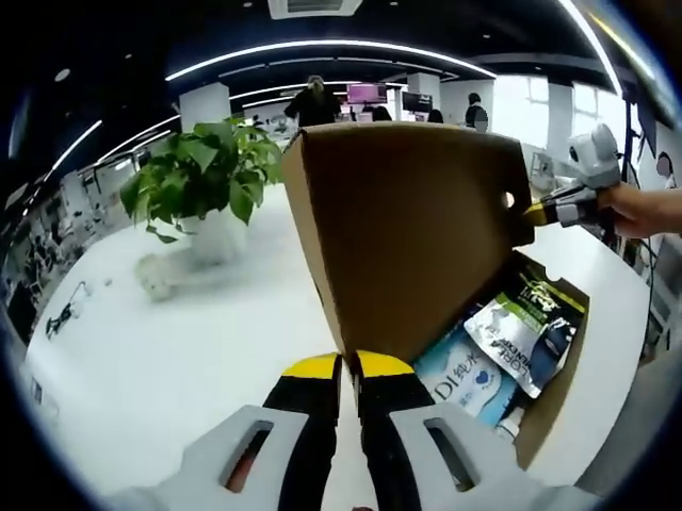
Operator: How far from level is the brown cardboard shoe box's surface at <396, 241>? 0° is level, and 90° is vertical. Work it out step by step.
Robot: Normal (right, down, forward): (0.53, 0.21, -0.82)
Up: (-0.06, -0.82, -0.57)
Result: 75 degrees
